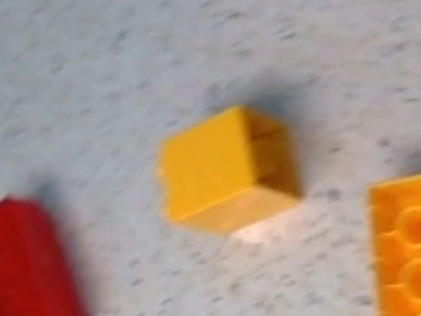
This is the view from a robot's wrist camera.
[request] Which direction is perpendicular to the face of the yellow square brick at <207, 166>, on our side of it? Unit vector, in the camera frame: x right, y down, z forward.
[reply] [-0.61, -0.20, -0.77]
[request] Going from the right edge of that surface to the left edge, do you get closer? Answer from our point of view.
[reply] No.
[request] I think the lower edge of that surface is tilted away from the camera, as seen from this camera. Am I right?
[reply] No.
